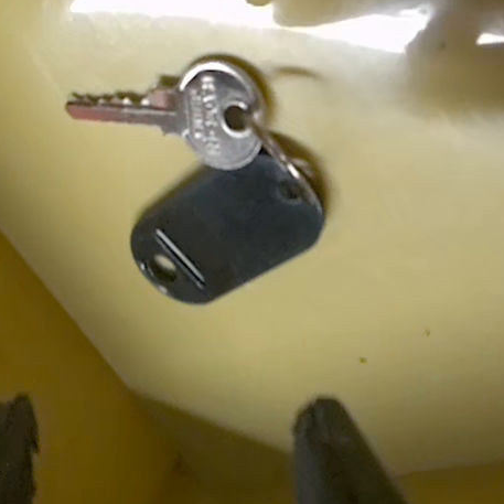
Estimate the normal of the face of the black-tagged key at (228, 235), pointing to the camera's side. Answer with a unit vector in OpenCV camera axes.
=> [-0.33, 0.65, -0.68]
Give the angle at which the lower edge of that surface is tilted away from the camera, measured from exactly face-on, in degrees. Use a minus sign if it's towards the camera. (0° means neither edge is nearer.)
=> 43
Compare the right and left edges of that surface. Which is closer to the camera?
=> right
